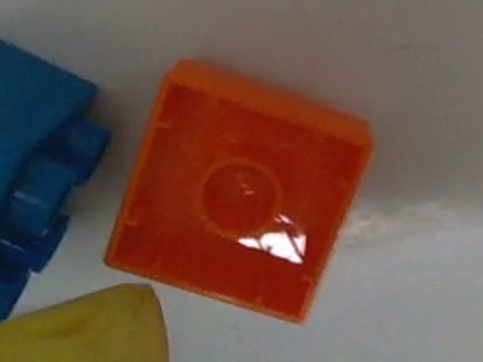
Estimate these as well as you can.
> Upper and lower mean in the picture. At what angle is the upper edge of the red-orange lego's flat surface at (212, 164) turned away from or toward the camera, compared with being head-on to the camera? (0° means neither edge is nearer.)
toward by 20°
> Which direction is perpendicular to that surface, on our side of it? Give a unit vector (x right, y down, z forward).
x=-0.08, y=0.36, z=-0.93
